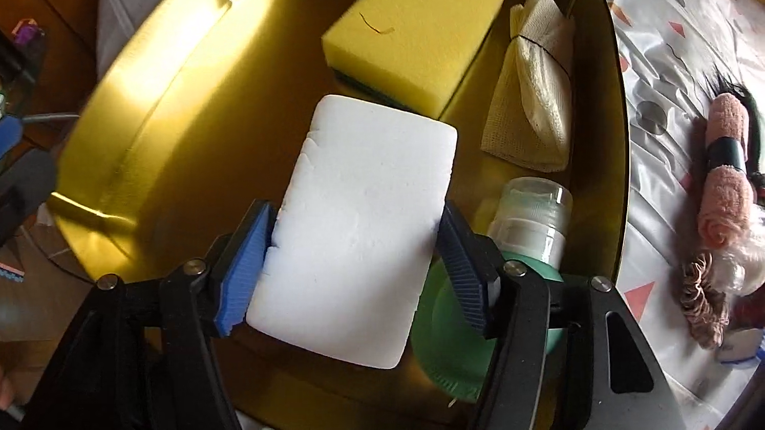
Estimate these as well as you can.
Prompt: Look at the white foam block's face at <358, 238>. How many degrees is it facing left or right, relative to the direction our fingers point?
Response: 3 degrees left

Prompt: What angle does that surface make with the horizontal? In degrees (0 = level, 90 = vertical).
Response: 7 degrees

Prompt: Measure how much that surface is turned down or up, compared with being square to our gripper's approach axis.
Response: 40 degrees up

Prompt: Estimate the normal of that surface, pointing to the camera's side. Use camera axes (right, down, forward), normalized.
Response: (0.05, -0.14, -0.99)

